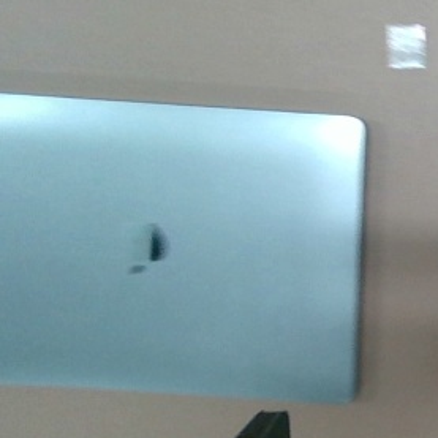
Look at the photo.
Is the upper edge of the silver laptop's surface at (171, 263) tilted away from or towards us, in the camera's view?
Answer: towards
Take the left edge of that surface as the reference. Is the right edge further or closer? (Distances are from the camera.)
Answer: closer
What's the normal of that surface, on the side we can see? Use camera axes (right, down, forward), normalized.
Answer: x=-0.43, y=0.15, z=-0.89
